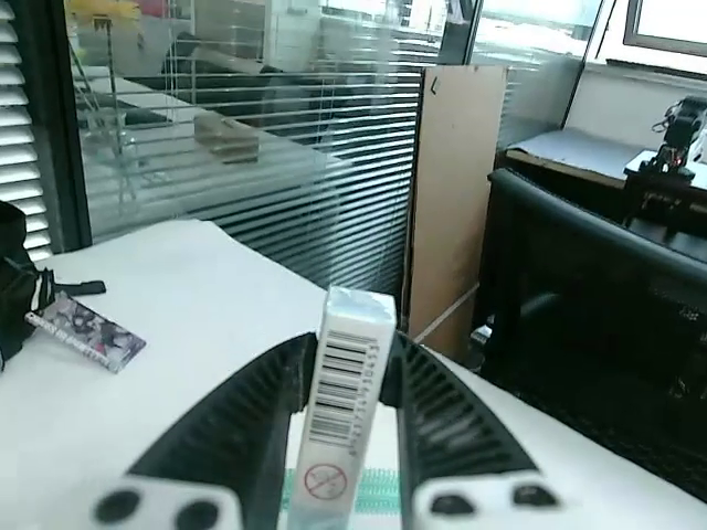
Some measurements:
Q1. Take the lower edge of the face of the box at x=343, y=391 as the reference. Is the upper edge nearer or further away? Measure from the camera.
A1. nearer

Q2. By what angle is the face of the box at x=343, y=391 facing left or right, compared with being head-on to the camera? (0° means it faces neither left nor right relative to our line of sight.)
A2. left by 6 deg

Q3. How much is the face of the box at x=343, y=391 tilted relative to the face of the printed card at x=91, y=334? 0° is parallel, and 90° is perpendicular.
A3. 77 deg

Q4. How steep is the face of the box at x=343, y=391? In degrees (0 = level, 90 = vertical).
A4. 81 deg

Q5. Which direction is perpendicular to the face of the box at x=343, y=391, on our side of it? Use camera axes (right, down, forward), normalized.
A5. (-0.07, 0.32, -0.95)

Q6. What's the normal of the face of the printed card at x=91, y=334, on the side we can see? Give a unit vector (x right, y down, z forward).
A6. (0.48, -0.72, -0.51)

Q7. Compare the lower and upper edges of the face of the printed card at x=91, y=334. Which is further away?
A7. upper

